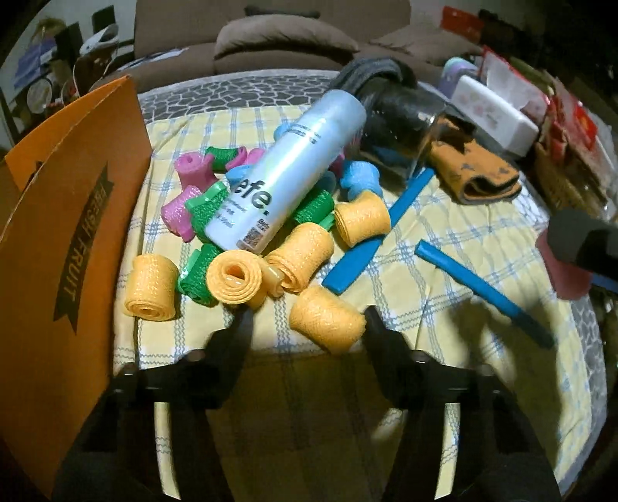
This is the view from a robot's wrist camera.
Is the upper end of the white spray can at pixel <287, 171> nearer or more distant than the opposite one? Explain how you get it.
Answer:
Ends: upper <353, 96>; lower <226, 252>
Axis, lower to upper (right, down, forward): (0.57, -0.82, 0.12)
Result: more distant
